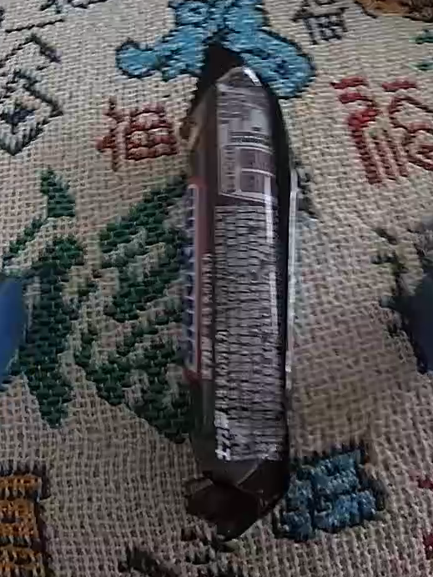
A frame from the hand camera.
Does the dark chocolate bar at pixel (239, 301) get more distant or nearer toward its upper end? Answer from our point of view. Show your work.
Ends: upper (239, 62); lower (236, 535)
Axis, lower to upper (right, down, forward): x=0.02, y=-0.95, z=0.31
Result: more distant

